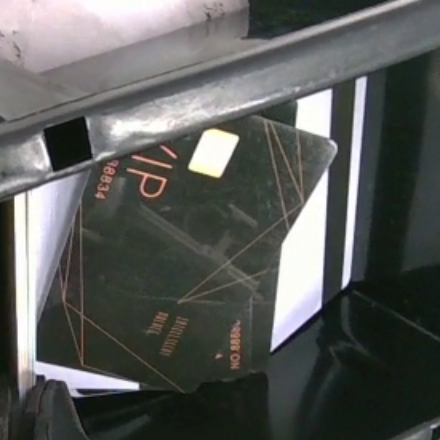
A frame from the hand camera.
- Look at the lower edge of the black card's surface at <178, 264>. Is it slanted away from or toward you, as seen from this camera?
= away from me
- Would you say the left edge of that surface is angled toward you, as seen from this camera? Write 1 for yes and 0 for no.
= 1
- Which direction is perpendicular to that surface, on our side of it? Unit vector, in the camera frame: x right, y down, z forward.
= [0.32, 0.47, -0.82]
